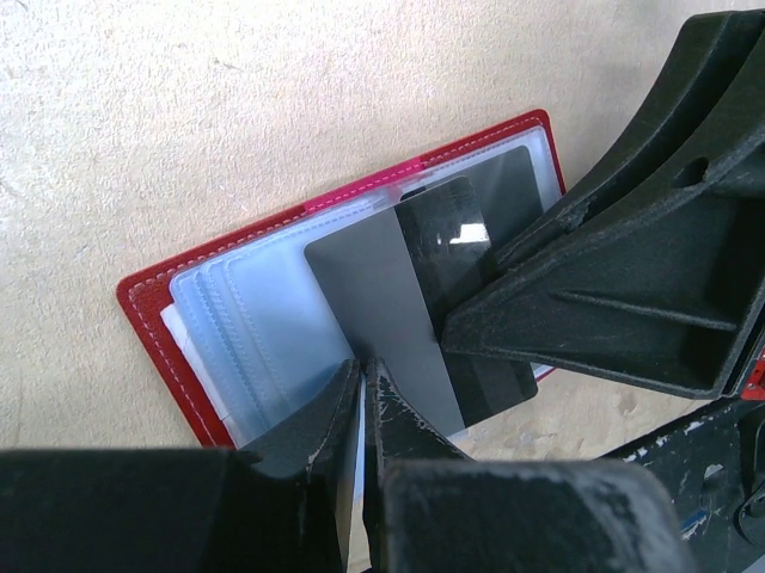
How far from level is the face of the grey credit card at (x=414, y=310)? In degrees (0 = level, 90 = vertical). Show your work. Normal (right, down, forward): [0.25, 0.25, -0.94]
Up: [0.42, 0.15, -0.89]
Result: 12°.
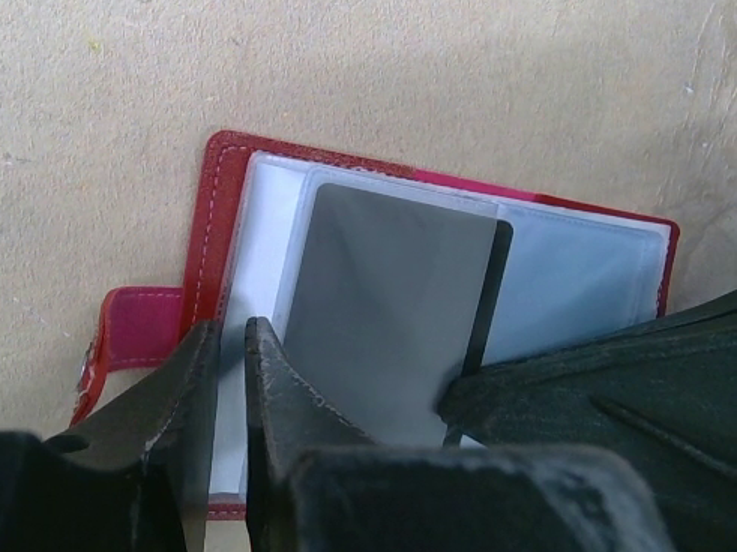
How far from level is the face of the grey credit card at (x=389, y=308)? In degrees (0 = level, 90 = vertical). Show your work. Normal (right, down, forward): [0.40, 0.11, -0.91]
Up: [0.44, 0.17, -0.88]
Result: 4°.
